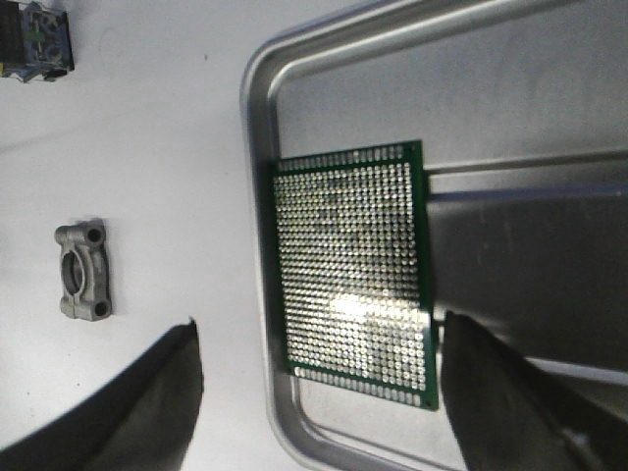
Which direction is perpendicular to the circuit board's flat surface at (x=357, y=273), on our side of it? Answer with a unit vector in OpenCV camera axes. [-0.63, 0.13, -0.76]
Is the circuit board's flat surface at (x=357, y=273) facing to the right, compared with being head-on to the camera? no
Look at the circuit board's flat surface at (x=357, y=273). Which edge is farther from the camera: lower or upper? the lower edge
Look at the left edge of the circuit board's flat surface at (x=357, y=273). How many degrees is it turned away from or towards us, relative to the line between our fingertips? away from us by 39°
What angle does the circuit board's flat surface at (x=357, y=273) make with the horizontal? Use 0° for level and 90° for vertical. 1°
